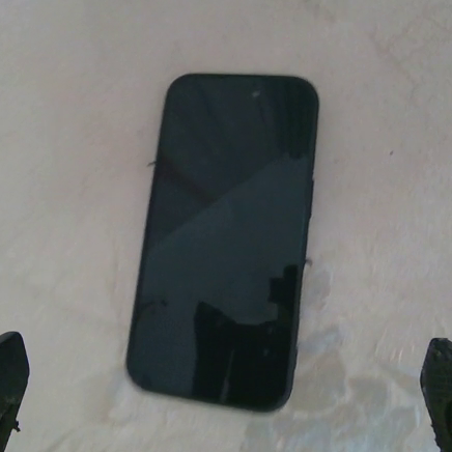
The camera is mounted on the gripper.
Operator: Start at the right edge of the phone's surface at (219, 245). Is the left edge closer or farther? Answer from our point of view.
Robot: farther
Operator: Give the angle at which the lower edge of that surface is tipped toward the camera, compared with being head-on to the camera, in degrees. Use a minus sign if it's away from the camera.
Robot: 5
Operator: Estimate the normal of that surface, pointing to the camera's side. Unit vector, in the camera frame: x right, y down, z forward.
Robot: [-0.19, -0.14, -0.97]
